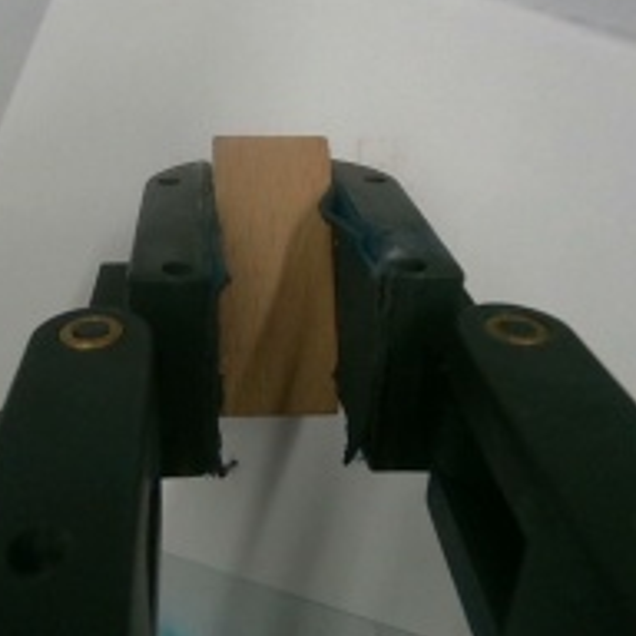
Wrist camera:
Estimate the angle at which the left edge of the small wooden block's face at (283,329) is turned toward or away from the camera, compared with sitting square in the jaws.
2° toward the camera

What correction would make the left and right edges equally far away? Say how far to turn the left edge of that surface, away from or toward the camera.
turn it 6° away from the camera

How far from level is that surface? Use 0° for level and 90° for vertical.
11°

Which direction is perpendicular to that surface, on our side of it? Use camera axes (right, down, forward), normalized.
x=0.16, y=0.08, z=-0.98

